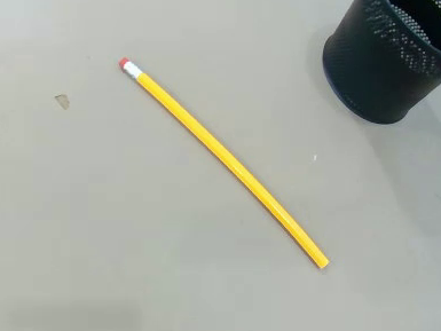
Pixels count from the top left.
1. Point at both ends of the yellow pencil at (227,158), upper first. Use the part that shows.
(121,60) and (325,265)
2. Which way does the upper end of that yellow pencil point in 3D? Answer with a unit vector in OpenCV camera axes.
x=-0.70, y=-0.70, z=0.10
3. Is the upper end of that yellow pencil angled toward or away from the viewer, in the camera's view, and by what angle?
7° away.
